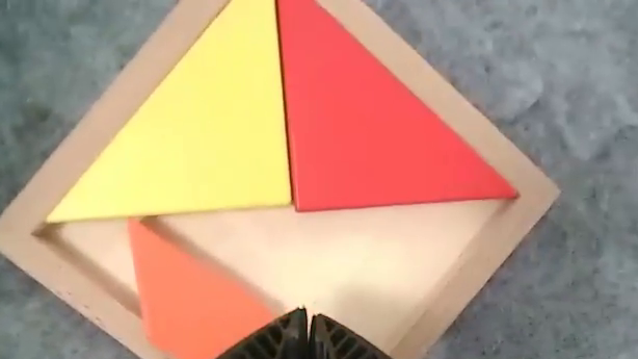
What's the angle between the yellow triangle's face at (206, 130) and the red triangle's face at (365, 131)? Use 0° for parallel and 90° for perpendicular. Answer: 1 degree
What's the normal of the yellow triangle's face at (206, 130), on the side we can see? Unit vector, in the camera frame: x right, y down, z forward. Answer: [0.09, -0.05, -0.99]
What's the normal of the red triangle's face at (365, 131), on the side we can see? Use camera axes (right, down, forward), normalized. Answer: [0.10, -0.06, -0.99]
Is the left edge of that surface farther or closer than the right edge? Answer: closer
